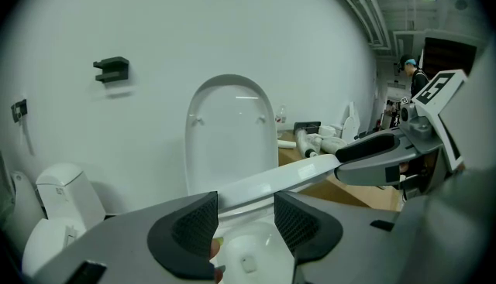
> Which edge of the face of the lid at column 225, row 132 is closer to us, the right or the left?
Left
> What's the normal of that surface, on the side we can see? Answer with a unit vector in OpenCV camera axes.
[0.36, 0.17, -0.92]
